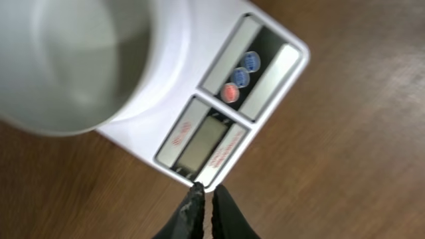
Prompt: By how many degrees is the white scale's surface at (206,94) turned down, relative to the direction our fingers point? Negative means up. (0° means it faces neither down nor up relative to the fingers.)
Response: -12

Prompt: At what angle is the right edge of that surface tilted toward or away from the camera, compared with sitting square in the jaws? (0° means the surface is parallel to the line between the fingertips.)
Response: Away by 1 degree.

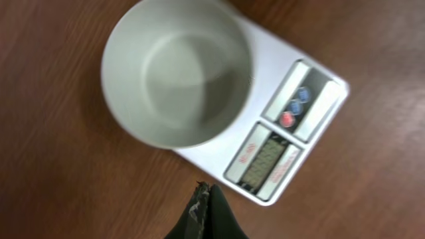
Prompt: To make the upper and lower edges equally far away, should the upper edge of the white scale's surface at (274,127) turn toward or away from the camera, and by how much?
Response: Turn it away from the camera by 6 degrees.

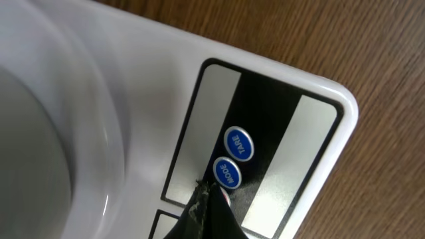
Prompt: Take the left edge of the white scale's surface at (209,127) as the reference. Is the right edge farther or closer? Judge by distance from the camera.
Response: Closer.

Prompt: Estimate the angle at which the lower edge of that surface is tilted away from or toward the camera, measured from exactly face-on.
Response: Away by 15 degrees.

